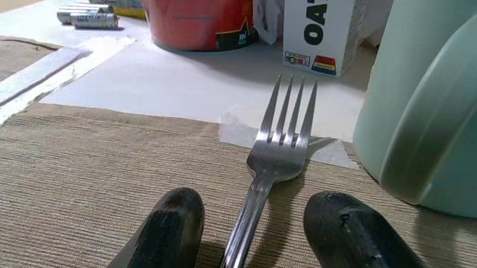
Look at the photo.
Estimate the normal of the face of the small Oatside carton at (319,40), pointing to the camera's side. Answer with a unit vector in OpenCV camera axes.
(-0.55, 0.53, -0.65)
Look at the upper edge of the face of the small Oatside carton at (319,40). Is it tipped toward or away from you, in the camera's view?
Toward me
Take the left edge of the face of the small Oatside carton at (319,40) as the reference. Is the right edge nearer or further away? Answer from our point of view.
Nearer
